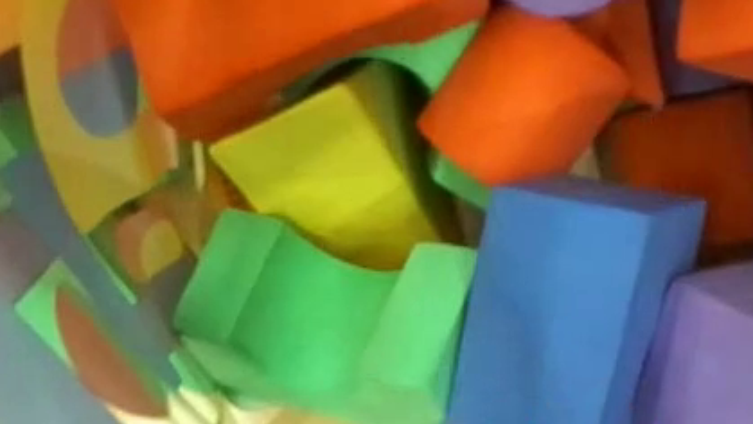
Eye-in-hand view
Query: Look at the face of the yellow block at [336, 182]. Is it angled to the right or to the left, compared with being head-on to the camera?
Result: Left
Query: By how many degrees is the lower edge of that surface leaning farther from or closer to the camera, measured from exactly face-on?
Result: Farther by 39°
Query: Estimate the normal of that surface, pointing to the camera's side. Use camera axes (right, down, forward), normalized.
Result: [-0.22, 0.62, -0.75]
